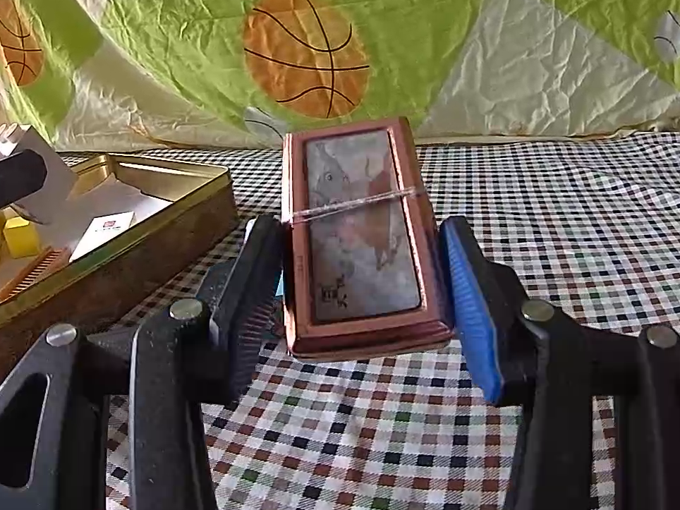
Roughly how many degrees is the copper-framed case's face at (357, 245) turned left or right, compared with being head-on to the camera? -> left by 9 deg
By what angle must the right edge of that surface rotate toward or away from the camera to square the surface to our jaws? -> turn it away from the camera by 8 deg
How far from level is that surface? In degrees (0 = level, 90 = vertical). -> 35 deg
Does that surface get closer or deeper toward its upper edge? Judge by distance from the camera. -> deeper
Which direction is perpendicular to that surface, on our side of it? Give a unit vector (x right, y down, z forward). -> (-0.17, -0.39, -0.90)
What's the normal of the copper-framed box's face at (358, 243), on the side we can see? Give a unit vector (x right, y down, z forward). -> (-0.17, -0.39, -0.90)
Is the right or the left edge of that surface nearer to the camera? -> right
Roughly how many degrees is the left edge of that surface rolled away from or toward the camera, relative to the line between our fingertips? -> away by 8 deg
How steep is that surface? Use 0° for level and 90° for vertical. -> 35 deg
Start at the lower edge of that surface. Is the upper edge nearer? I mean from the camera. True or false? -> false
